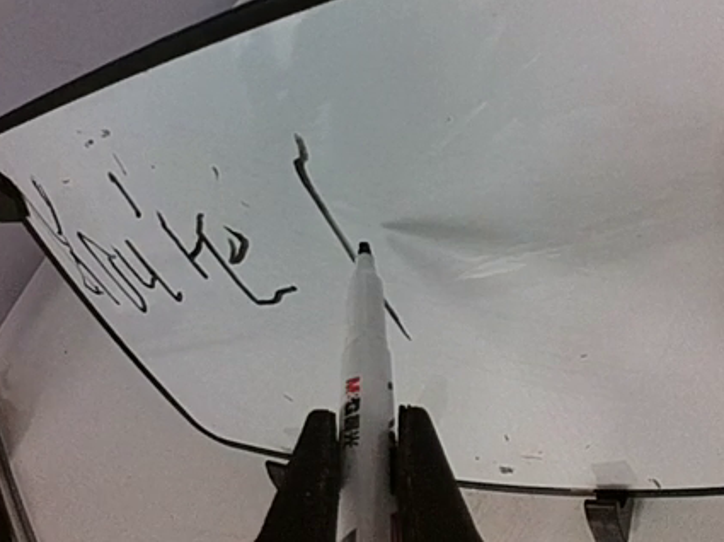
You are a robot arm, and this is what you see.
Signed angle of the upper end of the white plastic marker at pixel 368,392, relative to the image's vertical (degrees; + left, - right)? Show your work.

Ends: upper 365,242; lower 372,541
Result: 1

